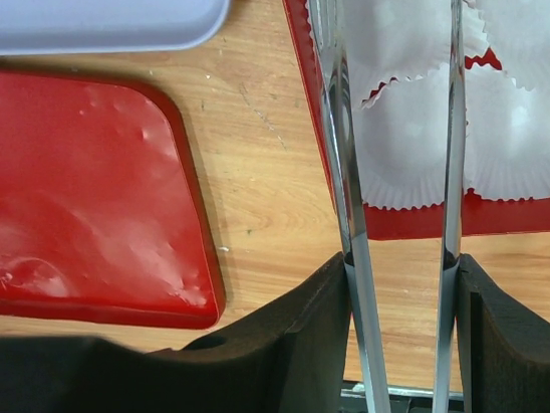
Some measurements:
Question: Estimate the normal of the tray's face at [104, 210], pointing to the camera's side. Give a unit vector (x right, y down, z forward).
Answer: x=-0.29, y=0.58, z=-0.76

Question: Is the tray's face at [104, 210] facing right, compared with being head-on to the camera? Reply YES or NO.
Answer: NO

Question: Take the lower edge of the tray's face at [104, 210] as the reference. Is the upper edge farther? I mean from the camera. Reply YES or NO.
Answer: NO

